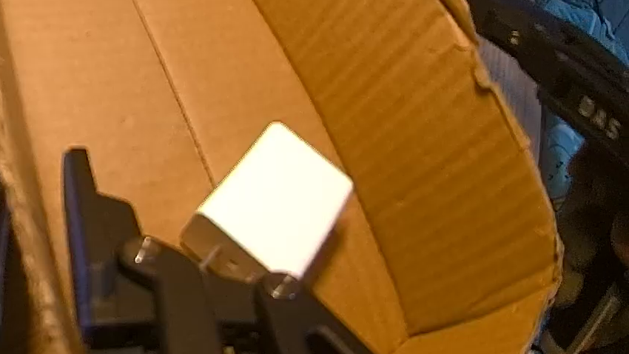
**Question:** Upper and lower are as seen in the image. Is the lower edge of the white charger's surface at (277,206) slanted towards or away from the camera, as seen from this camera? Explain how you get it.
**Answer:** Normal (right, down, forward): [0.45, -0.49, -0.74]
Result: Towards.

